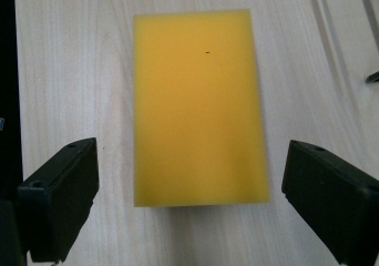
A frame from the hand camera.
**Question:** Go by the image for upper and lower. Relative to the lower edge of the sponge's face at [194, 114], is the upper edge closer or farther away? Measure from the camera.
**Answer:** Farther away

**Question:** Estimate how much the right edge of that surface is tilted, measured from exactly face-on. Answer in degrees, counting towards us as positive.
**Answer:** -4

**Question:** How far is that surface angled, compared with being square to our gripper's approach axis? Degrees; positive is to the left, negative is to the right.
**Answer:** 3

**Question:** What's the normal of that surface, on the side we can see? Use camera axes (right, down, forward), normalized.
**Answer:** [0.05, -0.16, -0.99]

